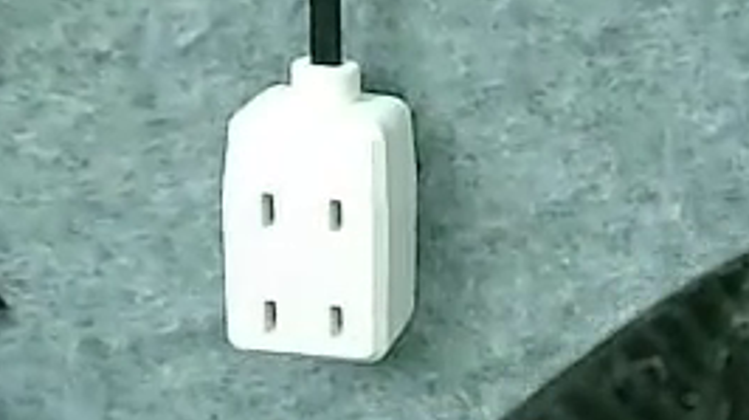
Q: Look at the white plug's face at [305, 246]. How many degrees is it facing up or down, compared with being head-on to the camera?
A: 25 degrees down
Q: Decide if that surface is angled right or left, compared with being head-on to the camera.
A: left
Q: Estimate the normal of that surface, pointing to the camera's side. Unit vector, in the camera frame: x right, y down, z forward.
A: x=-0.34, y=0.37, z=-0.87
